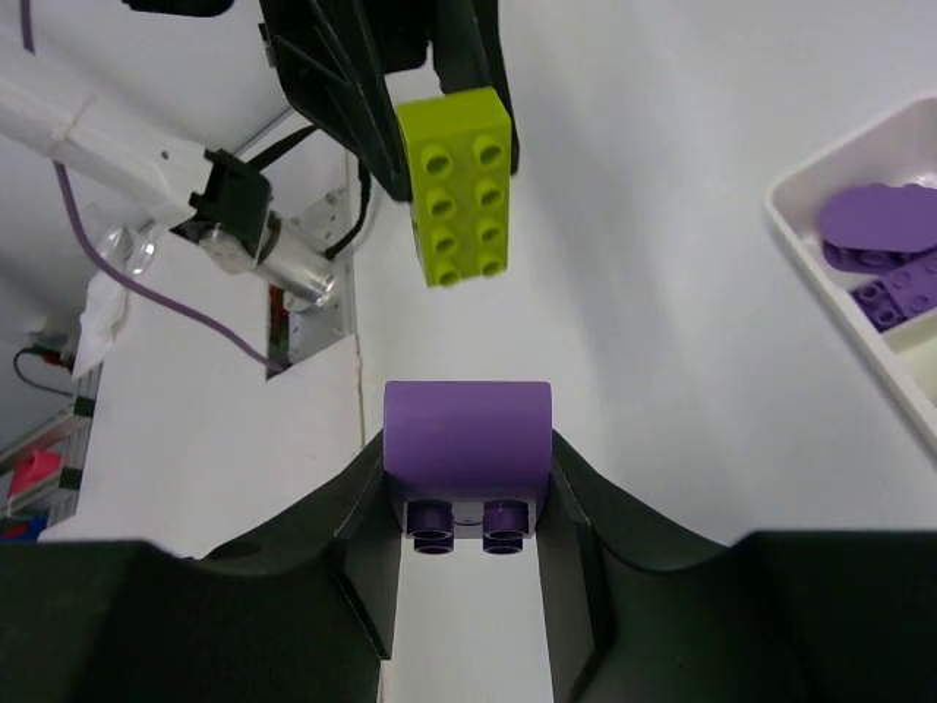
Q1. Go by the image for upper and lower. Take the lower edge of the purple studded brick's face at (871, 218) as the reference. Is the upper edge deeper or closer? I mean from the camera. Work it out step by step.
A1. Normal (right, down, forward): (-0.55, -0.34, -0.76)
Result: deeper

